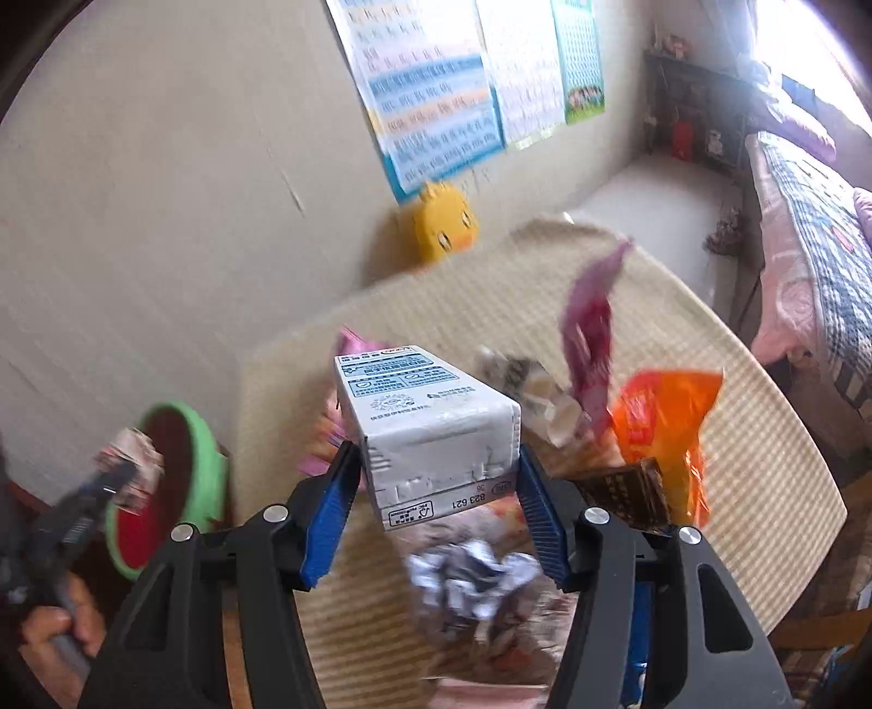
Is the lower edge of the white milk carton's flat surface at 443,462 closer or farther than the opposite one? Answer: Farther
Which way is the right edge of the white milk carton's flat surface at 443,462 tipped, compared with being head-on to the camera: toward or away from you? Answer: Away
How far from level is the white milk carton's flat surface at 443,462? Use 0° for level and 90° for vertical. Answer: 59°
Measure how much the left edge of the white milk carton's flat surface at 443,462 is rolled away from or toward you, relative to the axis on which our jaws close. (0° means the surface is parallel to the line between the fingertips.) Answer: 16° toward
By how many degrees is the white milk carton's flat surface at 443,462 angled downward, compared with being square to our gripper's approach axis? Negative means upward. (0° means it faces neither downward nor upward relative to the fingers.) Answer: 1
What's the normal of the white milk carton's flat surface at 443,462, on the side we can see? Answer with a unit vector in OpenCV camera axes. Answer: (0.27, 0.22, -0.94)
